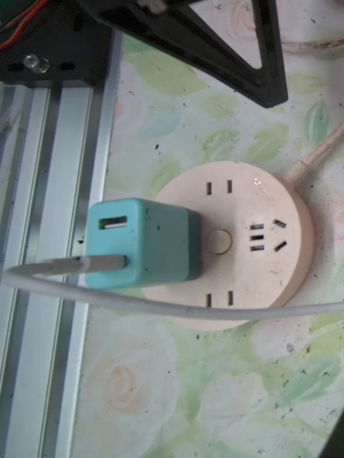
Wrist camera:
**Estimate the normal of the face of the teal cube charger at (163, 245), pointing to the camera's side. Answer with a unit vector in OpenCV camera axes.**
[0.79, -0.07, -0.60]

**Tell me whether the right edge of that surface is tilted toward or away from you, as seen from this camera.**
away

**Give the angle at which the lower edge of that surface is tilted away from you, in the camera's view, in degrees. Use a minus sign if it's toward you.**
-6

